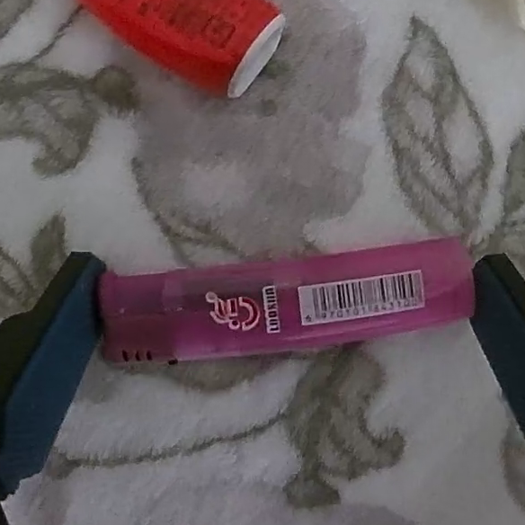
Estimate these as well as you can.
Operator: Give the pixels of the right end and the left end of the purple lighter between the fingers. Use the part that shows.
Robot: [473, 275] and [100, 324]
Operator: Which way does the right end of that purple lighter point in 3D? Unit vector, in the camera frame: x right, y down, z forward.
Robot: x=0.99, y=-0.13, z=-0.01
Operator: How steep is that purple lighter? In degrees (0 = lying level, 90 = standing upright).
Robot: 2°
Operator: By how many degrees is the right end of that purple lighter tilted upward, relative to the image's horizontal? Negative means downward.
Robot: 8
